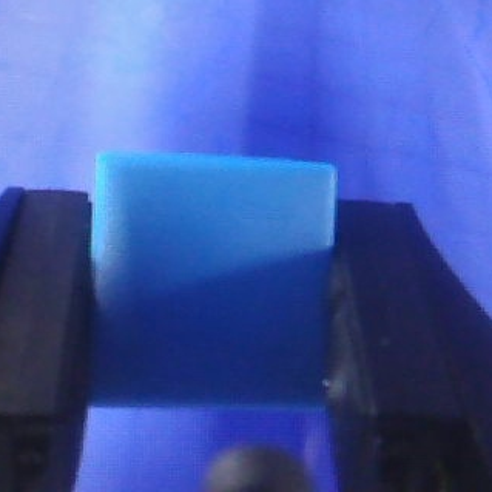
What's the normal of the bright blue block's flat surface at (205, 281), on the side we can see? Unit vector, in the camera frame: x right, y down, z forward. (0.12, 0.19, -0.97)
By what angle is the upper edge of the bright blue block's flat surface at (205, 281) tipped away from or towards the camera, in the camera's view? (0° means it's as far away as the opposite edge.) towards by 14°
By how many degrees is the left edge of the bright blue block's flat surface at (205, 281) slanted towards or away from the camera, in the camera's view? towards by 4°
